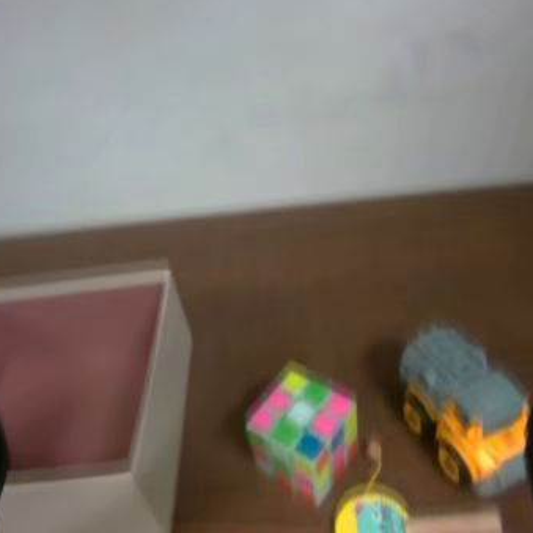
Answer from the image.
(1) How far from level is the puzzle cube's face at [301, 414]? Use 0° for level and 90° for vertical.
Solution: 0 degrees
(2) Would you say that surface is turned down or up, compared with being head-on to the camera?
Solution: up
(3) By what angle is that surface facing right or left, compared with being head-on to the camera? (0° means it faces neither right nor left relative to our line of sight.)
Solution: 5 degrees left
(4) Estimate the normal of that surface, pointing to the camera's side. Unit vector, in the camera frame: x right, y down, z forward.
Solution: x=-0.13, y=-0.77, z=-0.63
